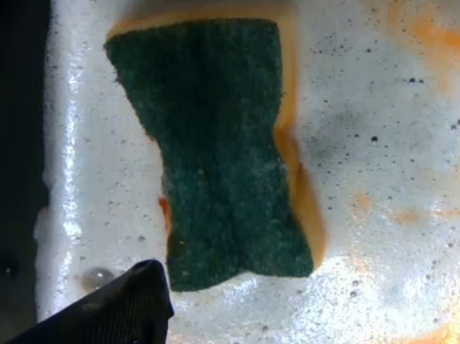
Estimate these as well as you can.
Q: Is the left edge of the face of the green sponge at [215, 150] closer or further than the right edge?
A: further
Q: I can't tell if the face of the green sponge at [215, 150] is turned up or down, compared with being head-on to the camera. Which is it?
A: down
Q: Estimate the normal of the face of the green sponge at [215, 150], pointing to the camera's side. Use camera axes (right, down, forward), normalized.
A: [-0.13, 0.30, -0.94]
